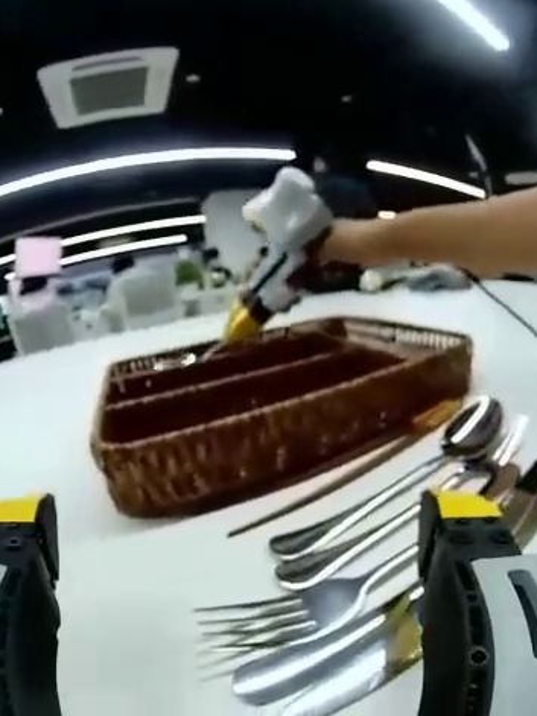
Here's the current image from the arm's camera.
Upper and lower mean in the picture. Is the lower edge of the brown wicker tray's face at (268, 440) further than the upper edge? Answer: Yes
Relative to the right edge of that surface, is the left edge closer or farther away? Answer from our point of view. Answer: Closer
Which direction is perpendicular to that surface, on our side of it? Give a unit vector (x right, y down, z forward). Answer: x=0.40, y=0.14, z=-0.91
